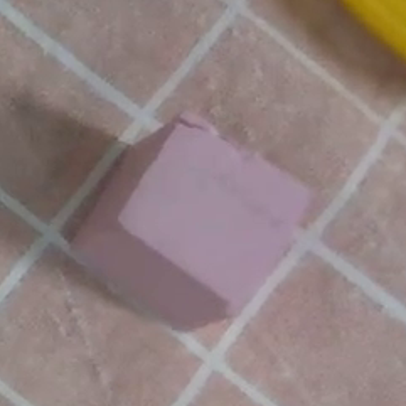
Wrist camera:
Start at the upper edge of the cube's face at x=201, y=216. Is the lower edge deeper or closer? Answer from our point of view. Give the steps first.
Normal (right, down, forward): (0.38, -0.24, -0.89)
Result: Closer.

